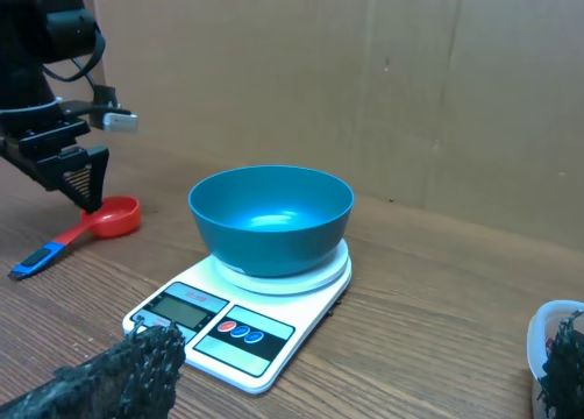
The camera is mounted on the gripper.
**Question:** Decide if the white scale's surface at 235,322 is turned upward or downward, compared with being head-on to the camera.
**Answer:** Up

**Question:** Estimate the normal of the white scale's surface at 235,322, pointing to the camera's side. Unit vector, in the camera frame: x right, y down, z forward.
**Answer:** (-0.04, -0.86, -0.51)

